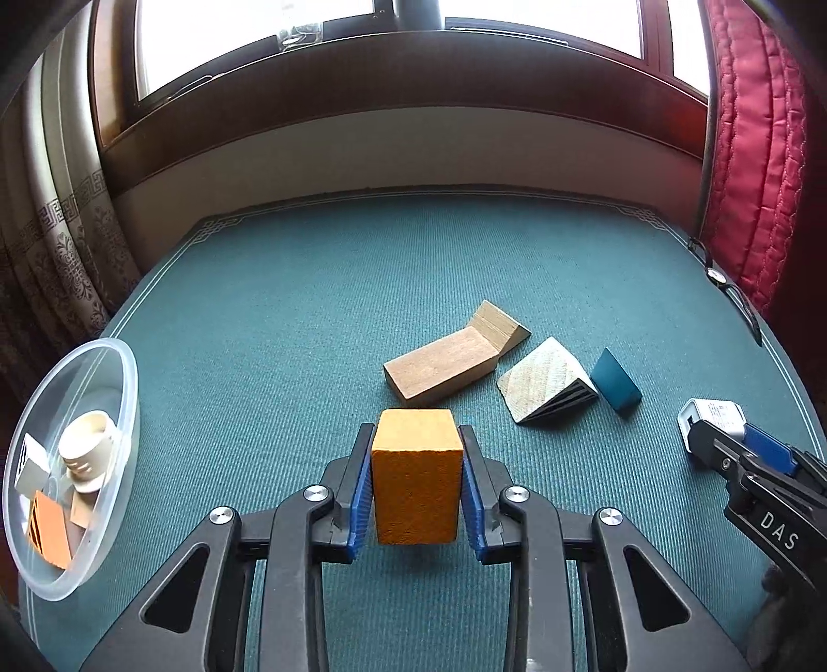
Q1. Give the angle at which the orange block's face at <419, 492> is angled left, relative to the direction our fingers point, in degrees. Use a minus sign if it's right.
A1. 2

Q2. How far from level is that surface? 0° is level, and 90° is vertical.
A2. 51 degrees

